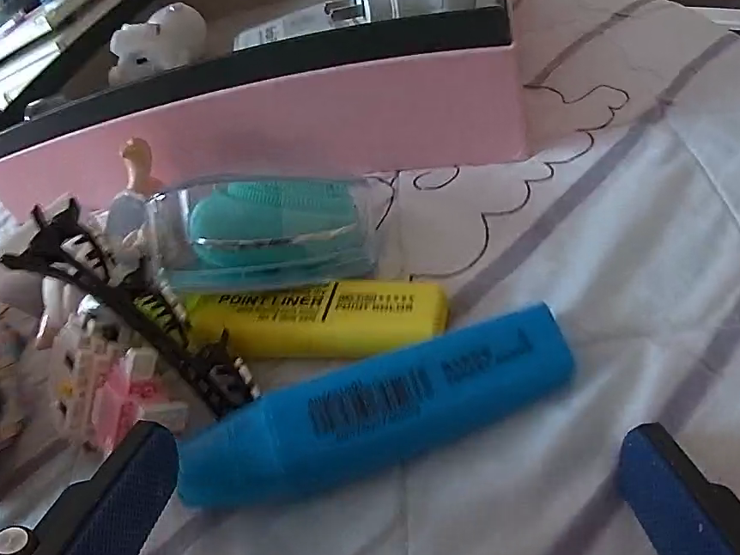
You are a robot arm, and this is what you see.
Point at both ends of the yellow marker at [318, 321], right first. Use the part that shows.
[448, 316] and [188, 324]

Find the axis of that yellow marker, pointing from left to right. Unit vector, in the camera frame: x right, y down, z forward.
x=0.97, y=-0.05, z=-0.24

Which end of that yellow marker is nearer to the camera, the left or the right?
Right

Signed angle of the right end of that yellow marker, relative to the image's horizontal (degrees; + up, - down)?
2

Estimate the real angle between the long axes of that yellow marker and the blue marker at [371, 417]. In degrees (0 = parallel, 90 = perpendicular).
24°

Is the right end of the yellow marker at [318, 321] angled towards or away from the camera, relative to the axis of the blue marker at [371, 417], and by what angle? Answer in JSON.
{"direction": "towards", "degrees": 15}

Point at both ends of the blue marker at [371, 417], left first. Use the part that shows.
[175, 487] and [563, 334]

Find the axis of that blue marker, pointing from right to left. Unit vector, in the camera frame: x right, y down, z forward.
x=-0.93, y=0.37, z=-0.03

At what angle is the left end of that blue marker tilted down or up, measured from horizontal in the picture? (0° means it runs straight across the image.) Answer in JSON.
{"direction": "down", "degrees": 21}

